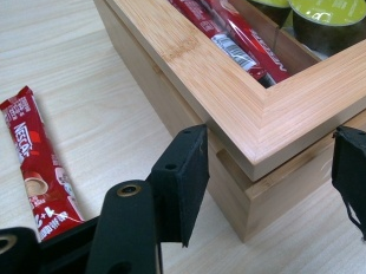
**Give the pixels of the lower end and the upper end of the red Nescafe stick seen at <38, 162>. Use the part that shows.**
<63, 232> and <12, 88>

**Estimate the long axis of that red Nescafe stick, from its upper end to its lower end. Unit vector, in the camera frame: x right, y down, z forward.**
[0.49, 0.64, -0.59]

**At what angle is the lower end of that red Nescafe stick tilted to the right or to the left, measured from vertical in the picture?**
19 degrees to the right

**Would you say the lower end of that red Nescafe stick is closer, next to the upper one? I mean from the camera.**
yes

